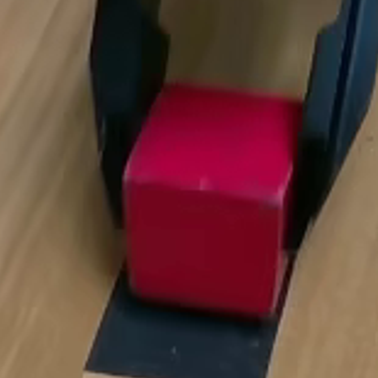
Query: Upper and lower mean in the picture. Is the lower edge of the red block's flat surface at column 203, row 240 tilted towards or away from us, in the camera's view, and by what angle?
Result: away by 39 deg
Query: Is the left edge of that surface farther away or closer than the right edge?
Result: farther away
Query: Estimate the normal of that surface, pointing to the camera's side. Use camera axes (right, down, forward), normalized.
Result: [-0.23, 0.58, -0.78]
